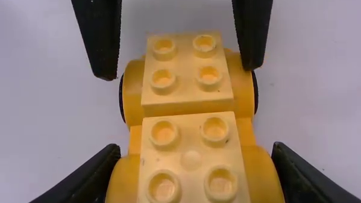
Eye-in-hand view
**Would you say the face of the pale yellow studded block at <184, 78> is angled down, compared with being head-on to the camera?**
nope

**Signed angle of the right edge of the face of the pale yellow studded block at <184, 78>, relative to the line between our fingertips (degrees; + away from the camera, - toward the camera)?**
0

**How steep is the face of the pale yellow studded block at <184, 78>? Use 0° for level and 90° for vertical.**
3°

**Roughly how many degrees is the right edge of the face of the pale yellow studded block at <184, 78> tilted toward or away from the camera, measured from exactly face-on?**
3° toward

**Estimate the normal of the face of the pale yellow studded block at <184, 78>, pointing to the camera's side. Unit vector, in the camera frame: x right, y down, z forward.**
[-0.06, -0.47, -0.88]

